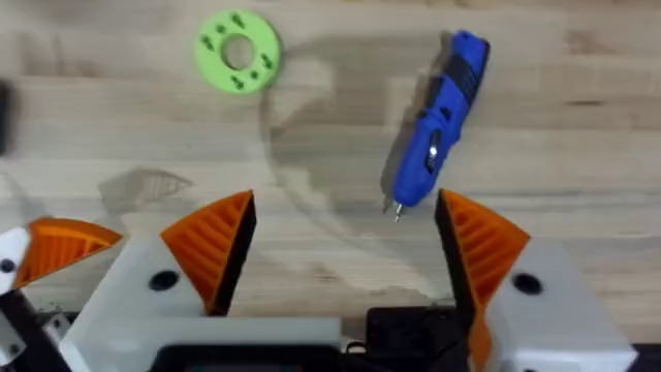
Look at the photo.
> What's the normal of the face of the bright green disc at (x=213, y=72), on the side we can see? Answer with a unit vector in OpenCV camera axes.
[0.06, 0.24, -0.97]
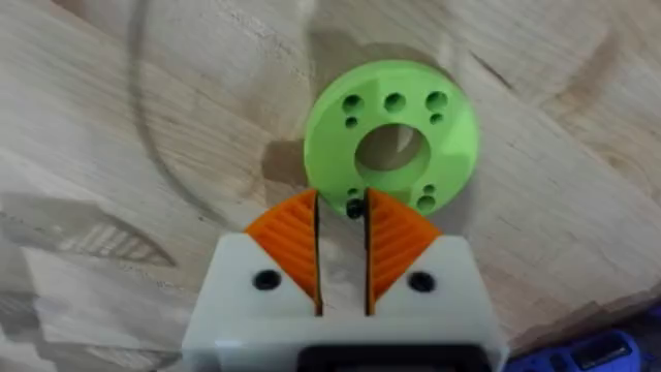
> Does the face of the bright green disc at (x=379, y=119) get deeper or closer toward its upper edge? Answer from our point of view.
Closer.
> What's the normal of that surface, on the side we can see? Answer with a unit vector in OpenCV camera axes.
[0.01, 0.52, -0.85]
